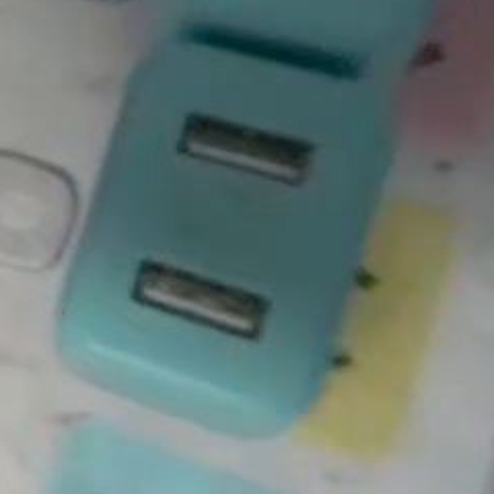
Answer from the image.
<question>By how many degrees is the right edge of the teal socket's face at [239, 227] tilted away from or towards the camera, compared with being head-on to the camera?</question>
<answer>away by 5°</answer>
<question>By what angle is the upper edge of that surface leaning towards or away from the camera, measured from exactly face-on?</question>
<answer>away by 7°</answer>
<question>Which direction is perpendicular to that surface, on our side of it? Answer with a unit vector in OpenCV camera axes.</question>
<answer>[0.09, -0.12, -0.99]</answer>
